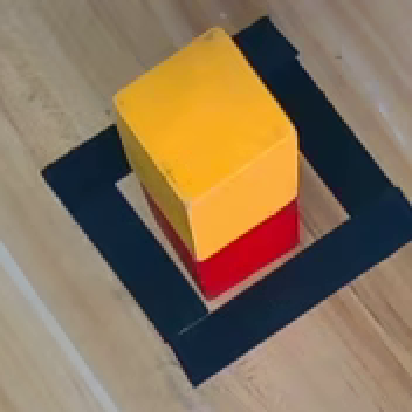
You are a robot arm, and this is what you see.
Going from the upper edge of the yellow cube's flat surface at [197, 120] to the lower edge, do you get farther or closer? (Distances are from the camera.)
Closer.

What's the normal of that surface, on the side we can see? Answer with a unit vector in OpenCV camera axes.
(-0.10, -0.44, -0.89)

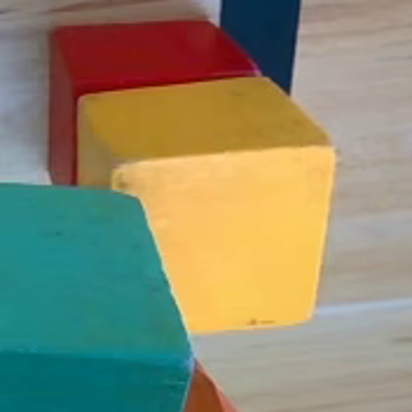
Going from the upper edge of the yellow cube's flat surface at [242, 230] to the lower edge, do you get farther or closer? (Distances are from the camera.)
Farther.

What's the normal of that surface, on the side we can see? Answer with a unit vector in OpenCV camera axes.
(0.26, 0.43, -0.86)

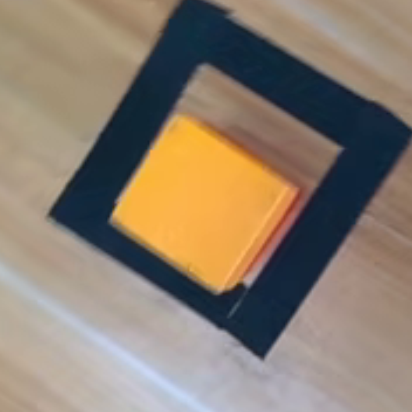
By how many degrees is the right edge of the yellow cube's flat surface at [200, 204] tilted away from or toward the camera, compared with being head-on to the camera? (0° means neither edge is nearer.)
Toward the camera by 10°.

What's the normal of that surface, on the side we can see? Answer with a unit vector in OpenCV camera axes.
(-0.17, -0.03, -0.98)

